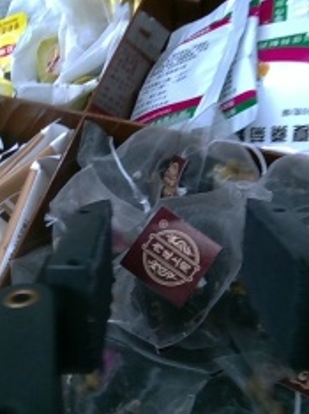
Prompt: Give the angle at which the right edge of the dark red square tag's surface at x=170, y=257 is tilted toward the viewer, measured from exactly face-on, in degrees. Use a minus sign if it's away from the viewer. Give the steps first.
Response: Normal (right, down, forward): [-0.11, -0.18, -0.98]
Result: 4

